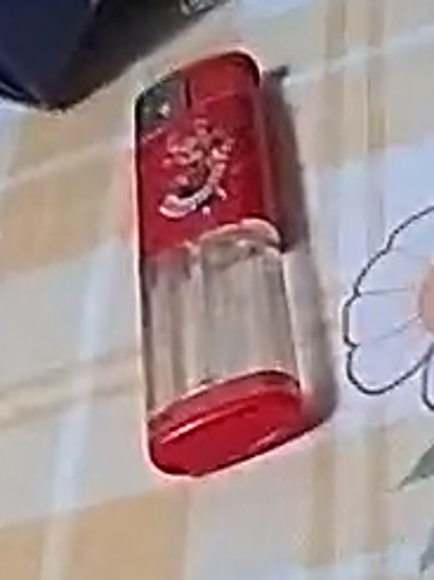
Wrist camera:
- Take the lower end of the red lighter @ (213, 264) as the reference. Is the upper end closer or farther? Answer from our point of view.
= farther
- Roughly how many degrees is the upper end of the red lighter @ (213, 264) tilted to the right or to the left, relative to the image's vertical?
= 6° to the left
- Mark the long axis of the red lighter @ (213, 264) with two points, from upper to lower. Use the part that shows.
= (194, 56) and (235, 472)
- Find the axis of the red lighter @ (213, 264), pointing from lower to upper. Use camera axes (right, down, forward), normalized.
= [-0.07, -0.70, 0.71]
